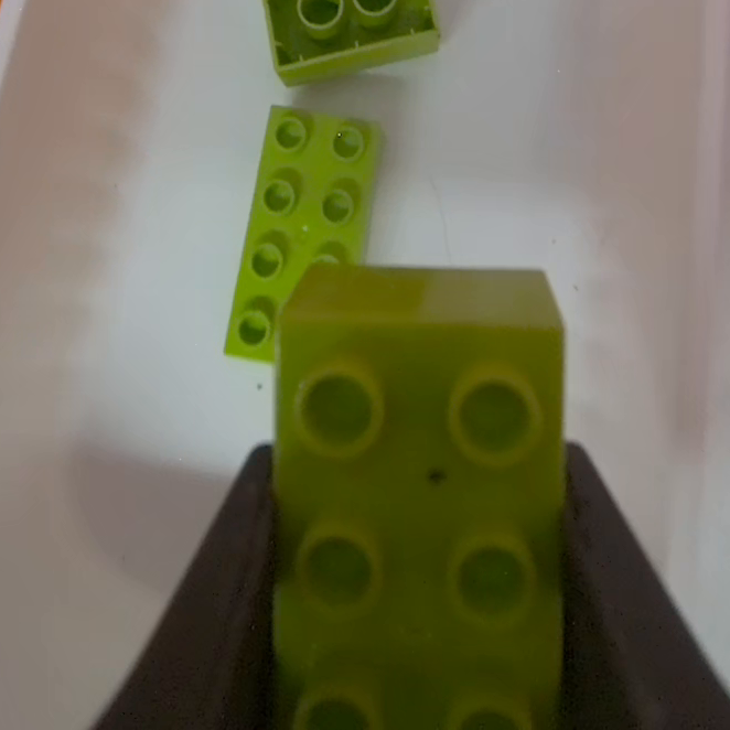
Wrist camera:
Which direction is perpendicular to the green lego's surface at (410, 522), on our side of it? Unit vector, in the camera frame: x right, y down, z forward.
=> (-0.07, 0.29, -0.96)
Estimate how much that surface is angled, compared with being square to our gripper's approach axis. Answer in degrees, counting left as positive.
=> 2
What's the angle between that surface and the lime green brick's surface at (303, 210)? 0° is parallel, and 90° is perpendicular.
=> 11 degrees
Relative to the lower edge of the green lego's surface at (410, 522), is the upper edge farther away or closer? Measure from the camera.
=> closer
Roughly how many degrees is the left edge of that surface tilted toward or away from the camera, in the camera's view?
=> 1 degree away from the camera
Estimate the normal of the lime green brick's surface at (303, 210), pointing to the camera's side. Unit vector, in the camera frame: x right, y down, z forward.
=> (-0.09, 0.10, -0.99)
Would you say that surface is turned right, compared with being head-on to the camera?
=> no
